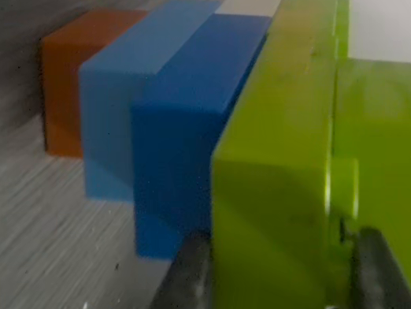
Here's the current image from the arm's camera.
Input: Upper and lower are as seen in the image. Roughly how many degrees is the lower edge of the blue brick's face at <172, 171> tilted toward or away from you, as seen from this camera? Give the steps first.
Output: Normal (right, down, forward): [-0.31, 0.36, -0.88]
Result: Away by 24°.
